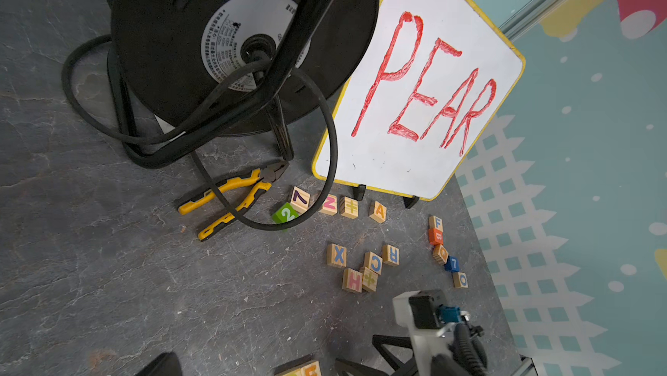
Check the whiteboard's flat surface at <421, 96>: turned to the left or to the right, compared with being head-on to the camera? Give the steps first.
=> Normal (right, down, forward): x=0.47, y=0.52, z=-0.71
Result: Right.
